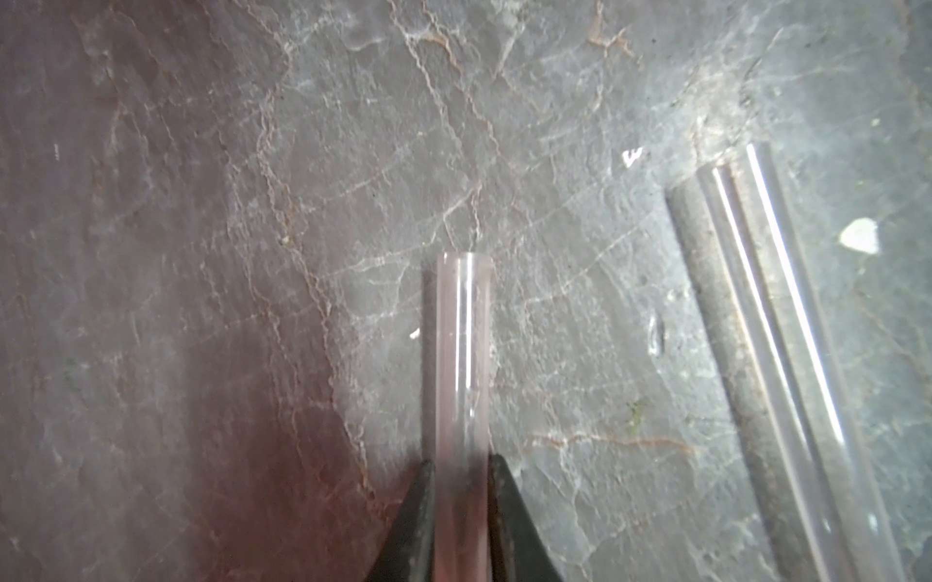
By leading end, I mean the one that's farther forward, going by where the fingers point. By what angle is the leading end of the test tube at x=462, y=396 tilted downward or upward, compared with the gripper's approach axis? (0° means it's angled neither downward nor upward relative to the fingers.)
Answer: 60 degrees up
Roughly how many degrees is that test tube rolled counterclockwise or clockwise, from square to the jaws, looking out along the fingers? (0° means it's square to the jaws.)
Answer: 2 degrees CW
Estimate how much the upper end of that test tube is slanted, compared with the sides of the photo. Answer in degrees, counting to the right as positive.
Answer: 2
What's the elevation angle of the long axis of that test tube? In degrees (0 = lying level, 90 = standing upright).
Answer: 2 degrees
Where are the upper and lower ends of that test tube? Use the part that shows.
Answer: x=466, y=252 and x=457, y=581
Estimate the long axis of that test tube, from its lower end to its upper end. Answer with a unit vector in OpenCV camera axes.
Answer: x=0.03, y=-1.00, z=0.05
